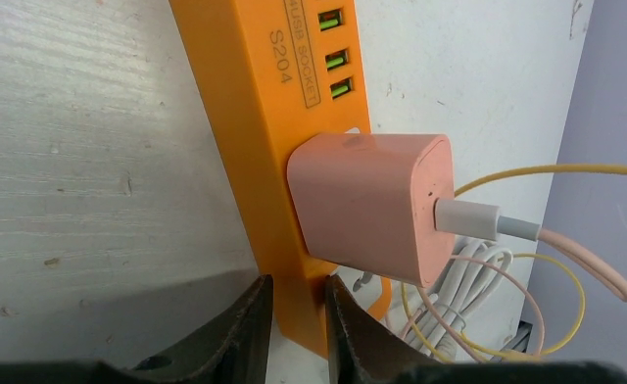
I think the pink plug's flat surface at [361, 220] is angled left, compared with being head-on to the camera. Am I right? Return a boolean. True
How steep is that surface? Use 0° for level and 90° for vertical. 83°.
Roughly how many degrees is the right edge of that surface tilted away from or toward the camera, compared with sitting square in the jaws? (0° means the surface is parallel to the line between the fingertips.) 34° toward.
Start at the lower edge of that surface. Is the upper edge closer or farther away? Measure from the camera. Closer.
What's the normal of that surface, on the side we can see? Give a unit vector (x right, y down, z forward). [-0.57, 0.48, -0.67]
